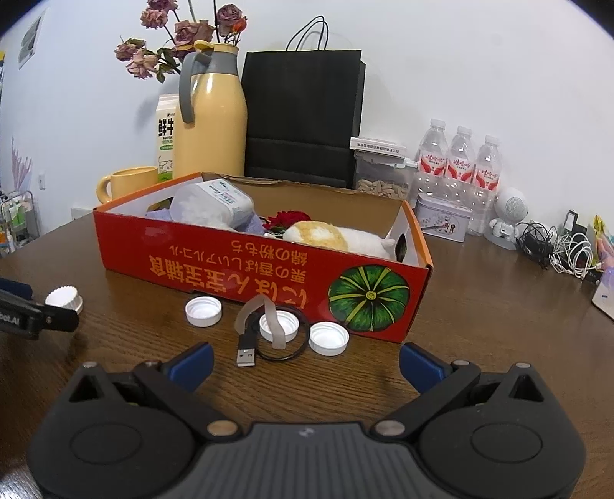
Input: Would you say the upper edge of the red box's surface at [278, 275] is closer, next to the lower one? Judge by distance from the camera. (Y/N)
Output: Y
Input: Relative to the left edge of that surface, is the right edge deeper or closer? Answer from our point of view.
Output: Closer
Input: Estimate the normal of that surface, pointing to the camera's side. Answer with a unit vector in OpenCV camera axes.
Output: x=-0.24, y=0.41, z=-0.88
